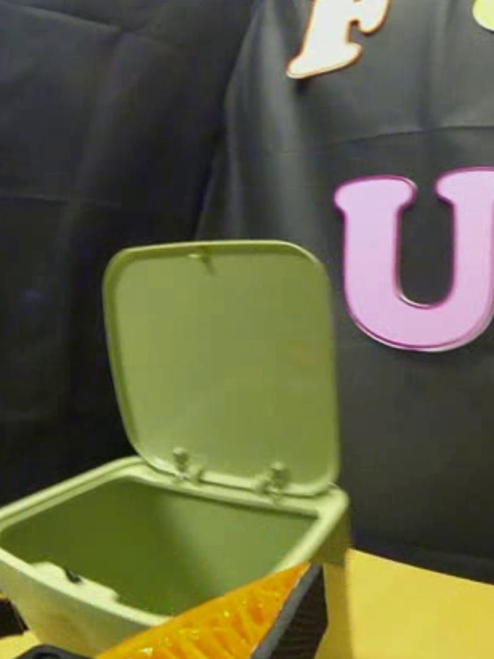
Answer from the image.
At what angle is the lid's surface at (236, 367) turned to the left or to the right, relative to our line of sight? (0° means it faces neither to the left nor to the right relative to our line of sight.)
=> To the left by 31°
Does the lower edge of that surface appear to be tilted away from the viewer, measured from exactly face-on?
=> Yep
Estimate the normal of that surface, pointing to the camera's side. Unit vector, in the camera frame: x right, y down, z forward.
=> x=-0.47, y=0.25, z=-0.85
